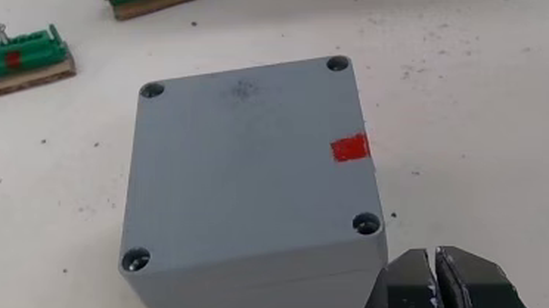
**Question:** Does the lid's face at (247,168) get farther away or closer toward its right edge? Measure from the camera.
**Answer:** closer

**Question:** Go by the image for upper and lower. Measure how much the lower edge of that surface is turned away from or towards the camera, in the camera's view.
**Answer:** towards the camera by 40°

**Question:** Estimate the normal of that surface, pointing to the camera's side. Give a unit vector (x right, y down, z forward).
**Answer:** [-0.18, -0.65, -0.74]

